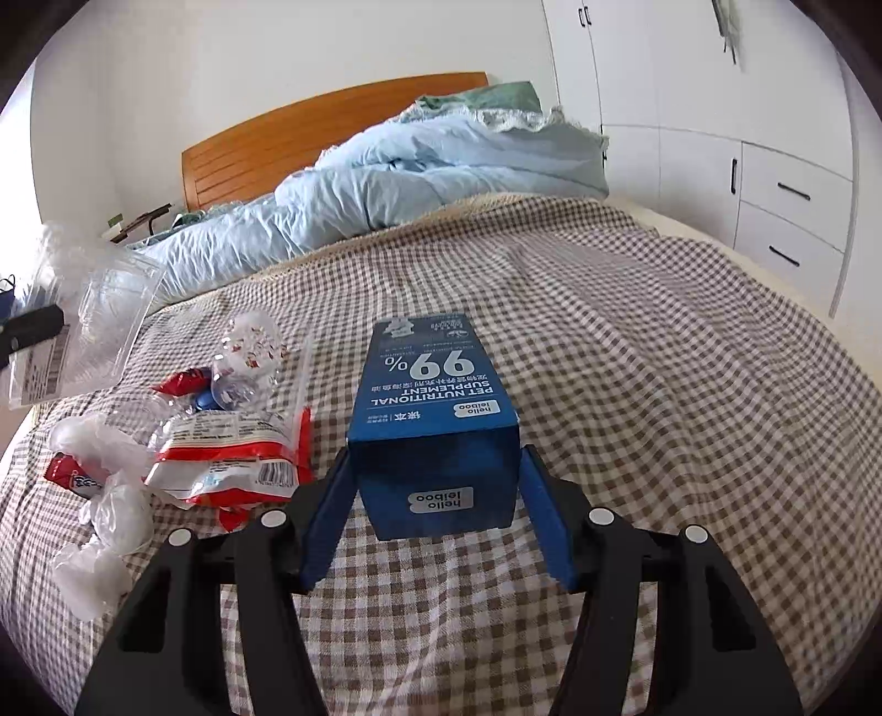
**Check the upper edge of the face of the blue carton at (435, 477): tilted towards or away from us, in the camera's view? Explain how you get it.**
Normal (right, down, forward): x=0.05, y=0.32, z=-0.95
Result: Towards us

